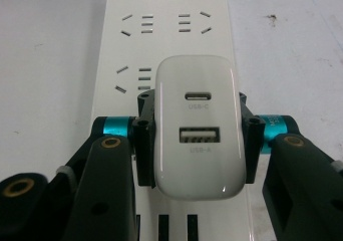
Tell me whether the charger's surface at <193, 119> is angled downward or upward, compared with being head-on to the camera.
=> up
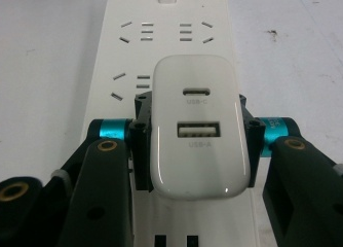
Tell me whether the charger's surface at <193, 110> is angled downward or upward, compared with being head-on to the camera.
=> up
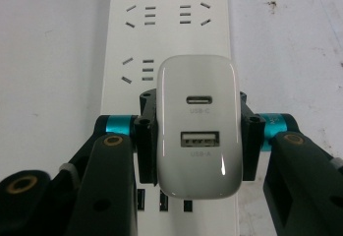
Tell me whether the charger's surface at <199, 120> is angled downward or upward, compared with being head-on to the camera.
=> up
